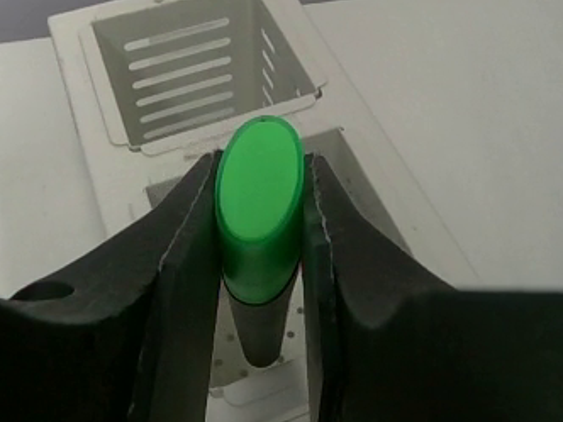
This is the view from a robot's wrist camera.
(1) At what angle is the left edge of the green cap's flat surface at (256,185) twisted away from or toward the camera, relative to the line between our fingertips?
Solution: 1° away.
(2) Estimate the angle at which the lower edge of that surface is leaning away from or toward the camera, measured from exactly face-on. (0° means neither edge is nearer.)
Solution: 26° toward.
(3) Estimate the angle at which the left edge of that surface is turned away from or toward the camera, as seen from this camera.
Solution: 3° away.
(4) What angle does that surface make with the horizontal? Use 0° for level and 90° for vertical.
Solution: 9°.
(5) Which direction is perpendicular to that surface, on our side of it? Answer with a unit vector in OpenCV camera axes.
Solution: x=-0.02, y=-0.41, z=-0.91
